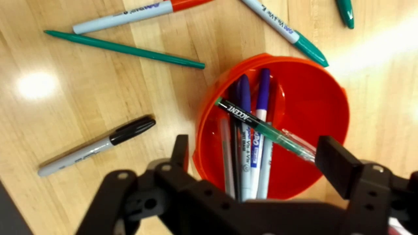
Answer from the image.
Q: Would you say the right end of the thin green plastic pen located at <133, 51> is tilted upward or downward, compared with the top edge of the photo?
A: down
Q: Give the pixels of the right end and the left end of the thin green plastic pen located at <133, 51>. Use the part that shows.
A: <204, 66> and <44, 31>
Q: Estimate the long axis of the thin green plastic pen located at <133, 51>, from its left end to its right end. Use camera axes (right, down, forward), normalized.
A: x=0.95, y=0.15, z=0.27
